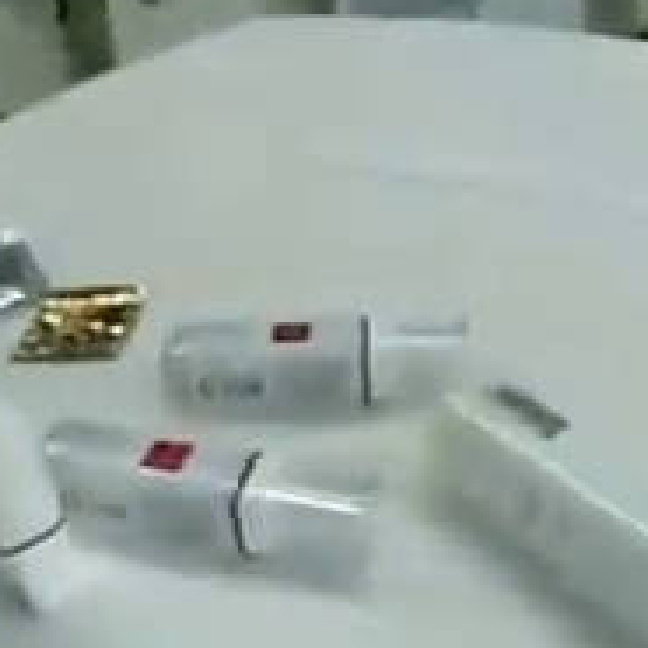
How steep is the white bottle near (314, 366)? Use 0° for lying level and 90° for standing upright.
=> 1°
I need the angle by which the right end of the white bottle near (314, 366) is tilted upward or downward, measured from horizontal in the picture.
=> 2° up
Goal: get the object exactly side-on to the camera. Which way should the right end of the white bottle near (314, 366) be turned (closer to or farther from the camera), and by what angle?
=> Turn it 5° farther from the camera
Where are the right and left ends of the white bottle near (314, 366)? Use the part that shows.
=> (465, 362) and (163, 371)
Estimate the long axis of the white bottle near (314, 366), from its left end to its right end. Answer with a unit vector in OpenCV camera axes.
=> x=1.00, y=-0.04, z=-0.07
